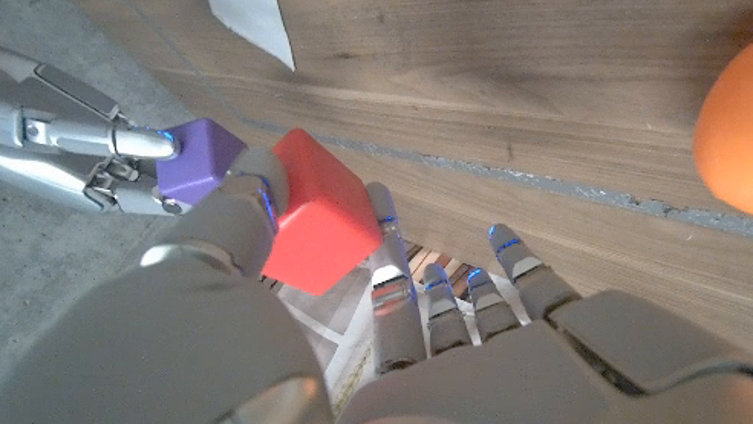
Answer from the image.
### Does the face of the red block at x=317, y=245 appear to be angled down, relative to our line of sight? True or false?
true

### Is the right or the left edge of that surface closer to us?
left

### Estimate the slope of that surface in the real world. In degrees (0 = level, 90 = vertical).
56°

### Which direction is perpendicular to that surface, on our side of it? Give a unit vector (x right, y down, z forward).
[0.26, 0.61, -0.75]

